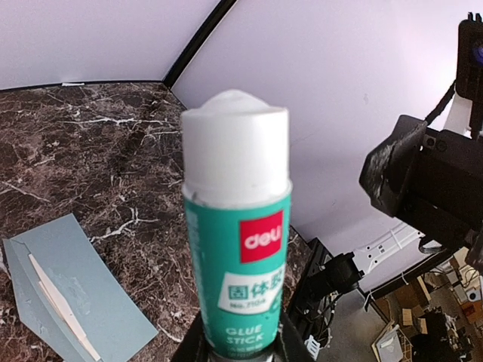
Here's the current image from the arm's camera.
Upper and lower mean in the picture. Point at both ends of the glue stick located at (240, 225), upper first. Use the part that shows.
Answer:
(239, 89) and (239, 360)
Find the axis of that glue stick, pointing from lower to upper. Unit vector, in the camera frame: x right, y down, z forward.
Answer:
[0.00, -0.96, -0.29]
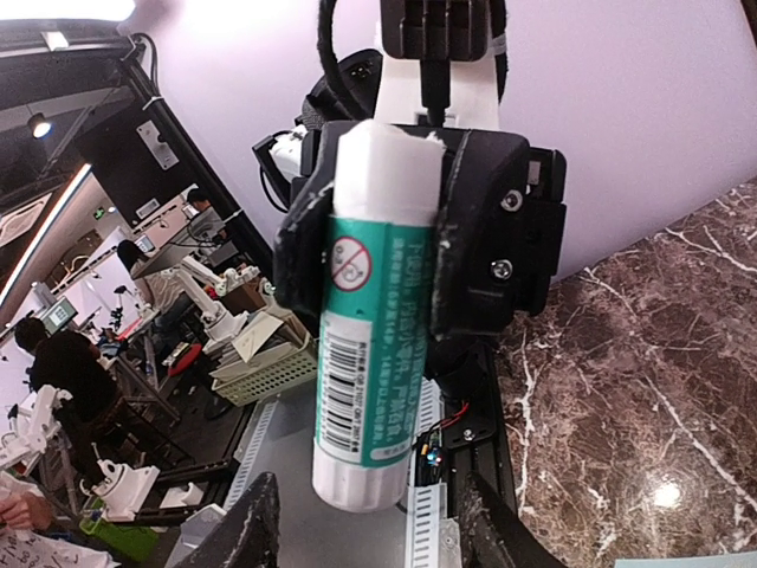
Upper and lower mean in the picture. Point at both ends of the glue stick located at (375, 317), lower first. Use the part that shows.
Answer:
(362, 512) and (386, 122)
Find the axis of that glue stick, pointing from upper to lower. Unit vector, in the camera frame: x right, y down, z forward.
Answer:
[-0.06, 0.98, 0.20]
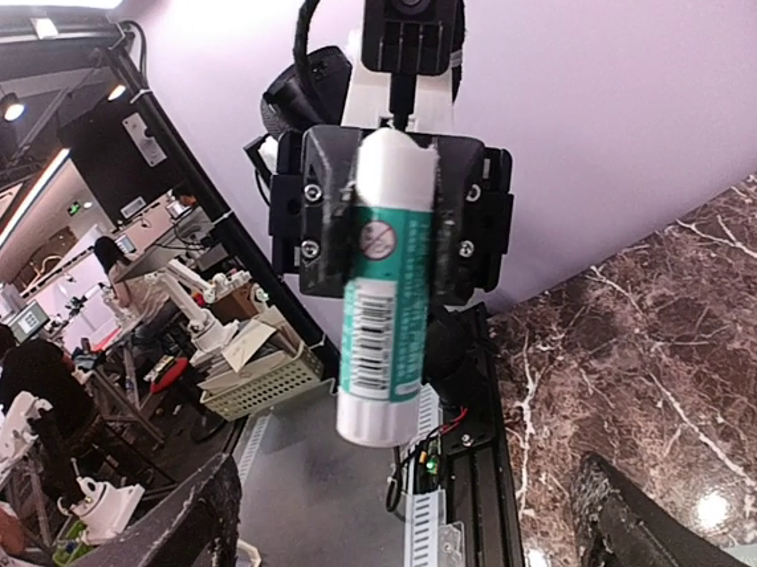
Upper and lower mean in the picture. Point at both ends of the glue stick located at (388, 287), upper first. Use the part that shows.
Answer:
(399, 128) and (377, 447)
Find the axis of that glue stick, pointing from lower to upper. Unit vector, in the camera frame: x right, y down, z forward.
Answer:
[0.07, -0.99, -0.16]
